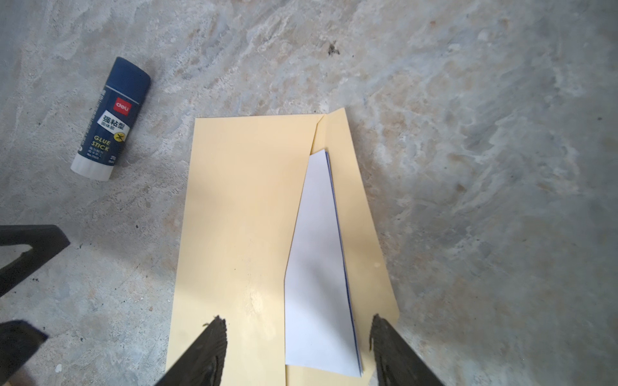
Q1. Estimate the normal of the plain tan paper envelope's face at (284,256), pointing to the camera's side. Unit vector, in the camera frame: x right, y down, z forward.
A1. [-0.21, -0.15, -0.97]

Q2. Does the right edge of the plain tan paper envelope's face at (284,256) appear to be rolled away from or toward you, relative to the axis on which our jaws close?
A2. Toward

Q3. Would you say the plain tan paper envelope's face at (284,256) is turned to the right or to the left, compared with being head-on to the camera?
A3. Left

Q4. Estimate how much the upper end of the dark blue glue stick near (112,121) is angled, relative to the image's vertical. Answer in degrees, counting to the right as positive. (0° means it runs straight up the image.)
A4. 23

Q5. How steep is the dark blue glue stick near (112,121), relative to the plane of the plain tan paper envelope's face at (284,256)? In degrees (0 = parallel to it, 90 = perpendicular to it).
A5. 1 deg

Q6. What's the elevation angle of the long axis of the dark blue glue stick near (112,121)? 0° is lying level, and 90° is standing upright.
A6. 0 deg

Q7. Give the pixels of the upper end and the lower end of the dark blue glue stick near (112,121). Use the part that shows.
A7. (136,66) and (88,177)

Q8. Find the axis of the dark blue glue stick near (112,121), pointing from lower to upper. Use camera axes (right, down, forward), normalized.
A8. [0.44, -0.89, 0.05]

